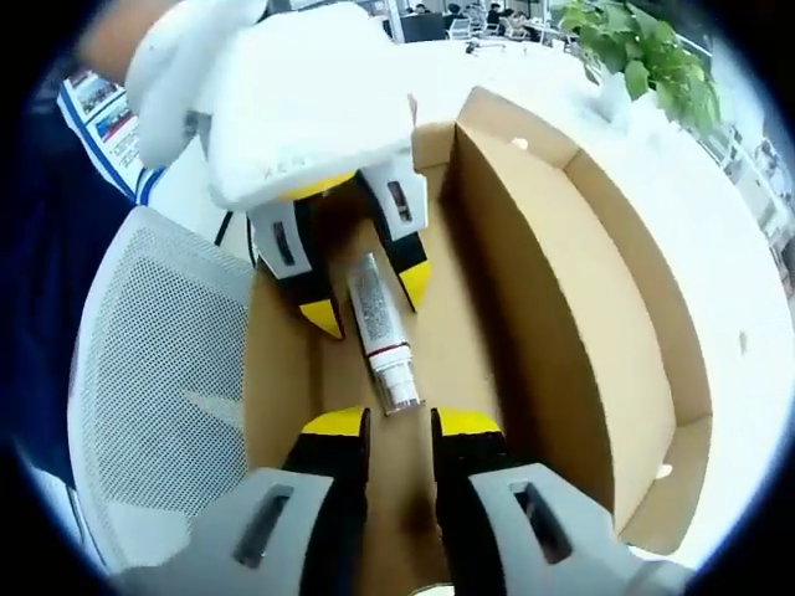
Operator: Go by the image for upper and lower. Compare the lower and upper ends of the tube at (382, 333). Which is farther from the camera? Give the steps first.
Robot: Ends: upper (361, 255); lower (405, 410)
Axis, lower to upper (right, down, forward): [-0.28, -0.87, 0.41]
Result: upper
